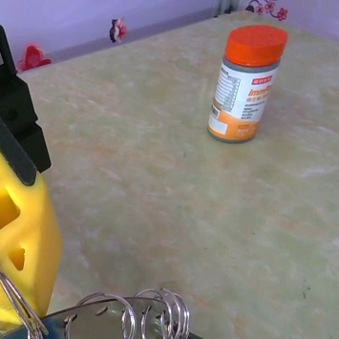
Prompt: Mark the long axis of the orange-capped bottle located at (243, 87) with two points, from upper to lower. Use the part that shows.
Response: (262, 25) and (227, 142)

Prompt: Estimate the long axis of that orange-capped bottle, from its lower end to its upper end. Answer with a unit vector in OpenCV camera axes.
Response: [0.12, -0.79, -0.60]

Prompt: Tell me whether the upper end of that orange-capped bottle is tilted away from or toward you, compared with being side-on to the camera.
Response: Toward.

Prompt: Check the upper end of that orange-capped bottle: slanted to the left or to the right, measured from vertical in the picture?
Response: Right.

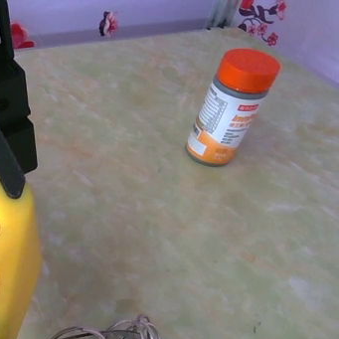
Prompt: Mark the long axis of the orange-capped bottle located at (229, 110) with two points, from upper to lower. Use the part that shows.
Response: (258, 50) and (203, 163)

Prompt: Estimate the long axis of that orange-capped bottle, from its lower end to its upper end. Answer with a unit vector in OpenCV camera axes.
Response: [0.29, -0.78, -0.56]

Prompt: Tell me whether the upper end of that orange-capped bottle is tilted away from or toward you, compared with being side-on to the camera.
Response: Toward.

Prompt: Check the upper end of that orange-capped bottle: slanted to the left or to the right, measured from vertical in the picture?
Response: Right.

